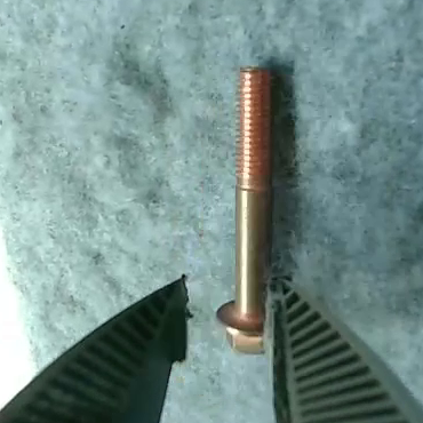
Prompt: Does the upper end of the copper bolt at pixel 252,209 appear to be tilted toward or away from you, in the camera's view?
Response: Toward.

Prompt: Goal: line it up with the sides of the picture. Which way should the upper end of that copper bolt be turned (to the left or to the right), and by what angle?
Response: Turn it left by 2°.

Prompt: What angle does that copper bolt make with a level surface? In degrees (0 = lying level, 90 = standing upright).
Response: 5°.

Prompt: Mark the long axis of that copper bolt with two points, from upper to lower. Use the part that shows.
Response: 257,66 and 247,352

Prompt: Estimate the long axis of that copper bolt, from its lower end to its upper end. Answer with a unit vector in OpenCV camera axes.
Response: x=0.01, y=-0.97, z=-0.26

